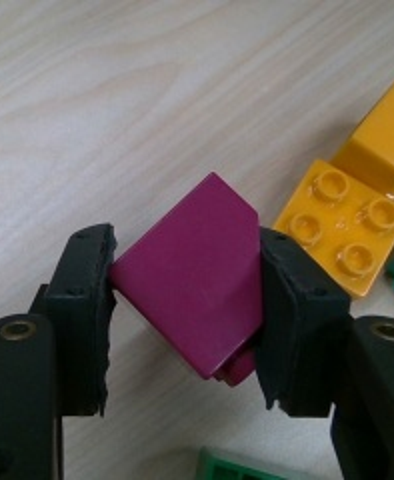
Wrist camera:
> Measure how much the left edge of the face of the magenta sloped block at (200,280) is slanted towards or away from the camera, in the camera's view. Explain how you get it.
Normal (right, down, forward): x=0.01, y=-0.37, z=-0.93
Result: Towards the camera by 1 deg.
